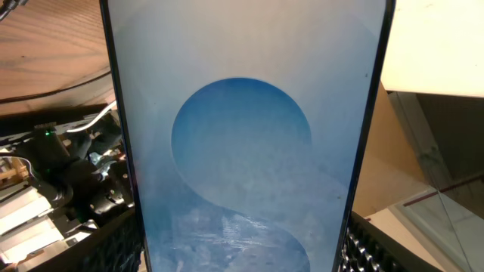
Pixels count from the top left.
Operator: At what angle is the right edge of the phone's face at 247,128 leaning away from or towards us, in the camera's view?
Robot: Towards by 2 degrees.
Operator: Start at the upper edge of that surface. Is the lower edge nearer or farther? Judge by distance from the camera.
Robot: Farther.
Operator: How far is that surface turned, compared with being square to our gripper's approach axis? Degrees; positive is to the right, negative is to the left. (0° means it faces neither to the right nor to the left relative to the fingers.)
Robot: -3
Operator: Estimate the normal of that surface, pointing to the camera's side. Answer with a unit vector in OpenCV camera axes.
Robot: [-0.06, 0.34, -0.94]
